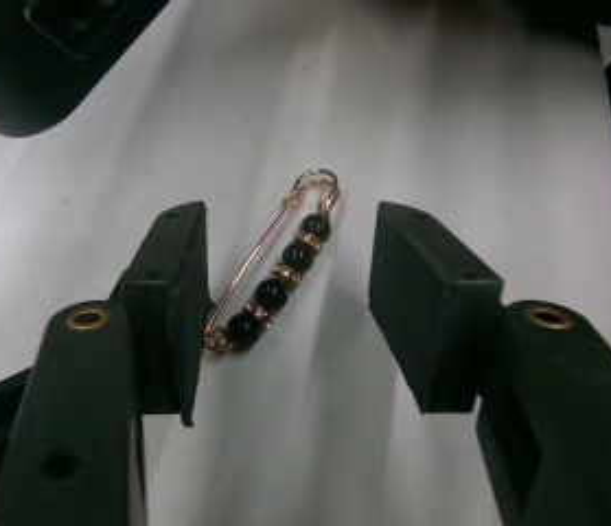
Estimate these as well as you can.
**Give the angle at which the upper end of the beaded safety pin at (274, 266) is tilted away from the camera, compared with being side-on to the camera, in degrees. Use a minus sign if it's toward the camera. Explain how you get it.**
Ends: upper (334, 173); lower (214, 358)
Axis, lower to upper (right, down, forward): [0.48, -0.77, 0.42]
Result: 24

